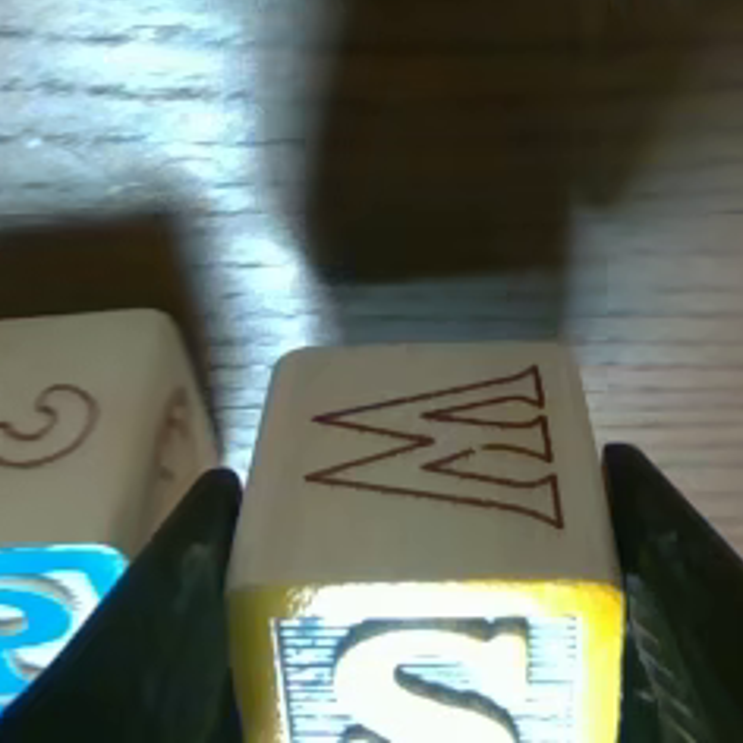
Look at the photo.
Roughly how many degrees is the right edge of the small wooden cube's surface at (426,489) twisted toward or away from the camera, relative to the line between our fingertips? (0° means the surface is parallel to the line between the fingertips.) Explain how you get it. Normal (right, down, forward): x=-0.06, y=-0.76, z=-0.64
Line between the fingertips: x=1.00, y=0.01, z=-0.03
Result: Toward by 3 degrees.
